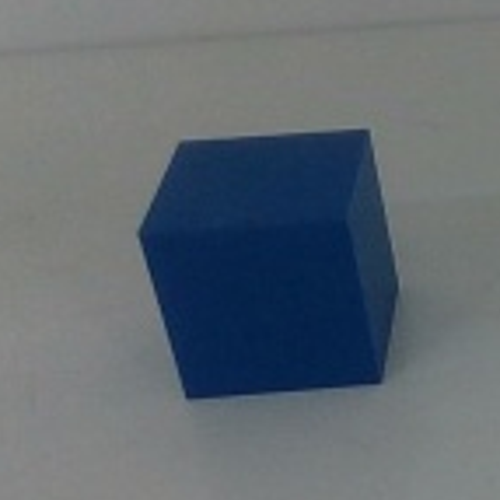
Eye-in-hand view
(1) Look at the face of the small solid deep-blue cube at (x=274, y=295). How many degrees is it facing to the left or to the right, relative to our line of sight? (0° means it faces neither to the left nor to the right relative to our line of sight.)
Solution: left by 9 degrees
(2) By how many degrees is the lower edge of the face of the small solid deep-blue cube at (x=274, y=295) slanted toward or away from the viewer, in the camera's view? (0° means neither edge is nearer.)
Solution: away by 34 degrees
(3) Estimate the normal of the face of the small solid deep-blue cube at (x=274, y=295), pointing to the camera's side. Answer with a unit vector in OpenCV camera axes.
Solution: [-0.15, 0.52, -0.84]
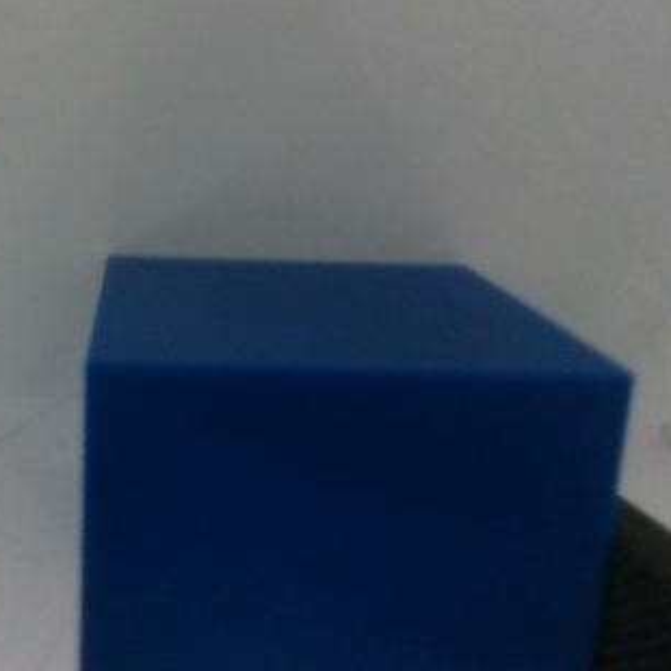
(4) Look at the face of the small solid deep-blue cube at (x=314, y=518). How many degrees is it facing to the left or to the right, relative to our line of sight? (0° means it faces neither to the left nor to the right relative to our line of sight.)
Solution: right by 10 degrees
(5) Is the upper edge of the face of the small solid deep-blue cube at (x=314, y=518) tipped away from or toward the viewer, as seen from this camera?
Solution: toward
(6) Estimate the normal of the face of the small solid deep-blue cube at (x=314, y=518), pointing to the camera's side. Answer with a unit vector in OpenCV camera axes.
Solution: [0.19, 0.22, -0.96]
